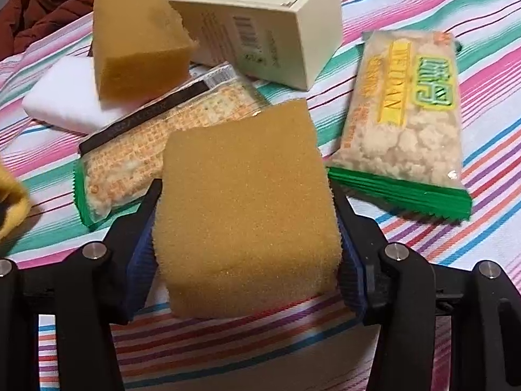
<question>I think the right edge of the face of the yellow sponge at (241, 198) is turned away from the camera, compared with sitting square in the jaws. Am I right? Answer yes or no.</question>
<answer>no</answer>
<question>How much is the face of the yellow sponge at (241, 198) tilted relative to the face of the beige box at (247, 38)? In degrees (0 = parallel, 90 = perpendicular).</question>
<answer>87°</answer>
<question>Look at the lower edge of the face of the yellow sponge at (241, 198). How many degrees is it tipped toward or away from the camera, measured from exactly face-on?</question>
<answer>toward by 33°</answer>
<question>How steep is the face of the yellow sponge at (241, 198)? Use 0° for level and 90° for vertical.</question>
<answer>7°</answer>
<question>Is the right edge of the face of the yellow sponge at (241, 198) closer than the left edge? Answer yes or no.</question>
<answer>yes</answer>
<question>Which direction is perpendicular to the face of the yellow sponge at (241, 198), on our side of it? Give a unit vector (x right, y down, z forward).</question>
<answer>[-0.11, -0.54, -0.83]</answer>
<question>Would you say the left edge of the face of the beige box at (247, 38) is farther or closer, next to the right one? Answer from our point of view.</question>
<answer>farther</answer>
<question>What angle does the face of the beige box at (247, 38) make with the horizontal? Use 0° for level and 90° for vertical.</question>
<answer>88°</answer>
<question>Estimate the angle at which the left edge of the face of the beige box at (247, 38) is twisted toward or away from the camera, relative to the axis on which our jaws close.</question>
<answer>away by 34°</answer>
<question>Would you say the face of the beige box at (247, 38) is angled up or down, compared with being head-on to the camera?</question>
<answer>down</answer>
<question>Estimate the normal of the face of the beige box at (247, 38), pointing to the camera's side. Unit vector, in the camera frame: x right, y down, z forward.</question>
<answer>[-0.54, 0.76, -0.36]</answer>
